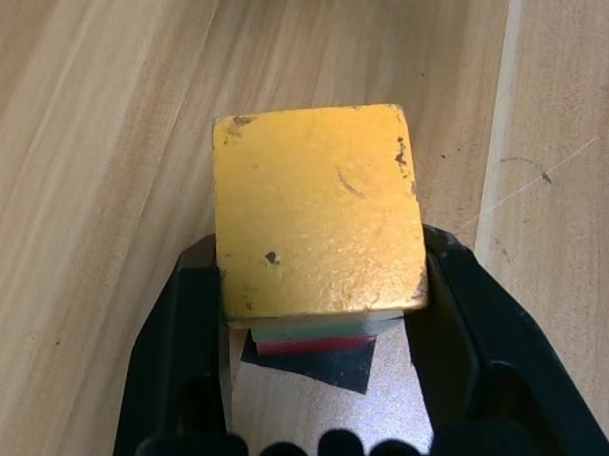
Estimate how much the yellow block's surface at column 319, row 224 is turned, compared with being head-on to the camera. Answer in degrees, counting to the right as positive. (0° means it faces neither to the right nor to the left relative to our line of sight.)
5

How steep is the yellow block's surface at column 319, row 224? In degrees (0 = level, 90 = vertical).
6 degrees

